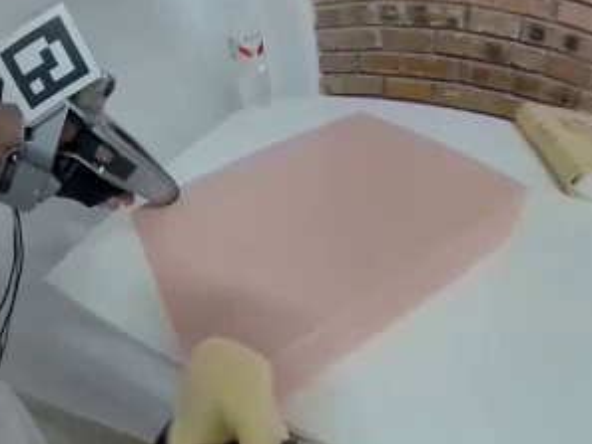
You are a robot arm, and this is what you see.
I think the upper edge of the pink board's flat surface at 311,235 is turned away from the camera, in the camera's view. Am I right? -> Yes
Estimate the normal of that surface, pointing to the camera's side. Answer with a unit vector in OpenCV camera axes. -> x=-0.11, y=-0.76, z=-0.64
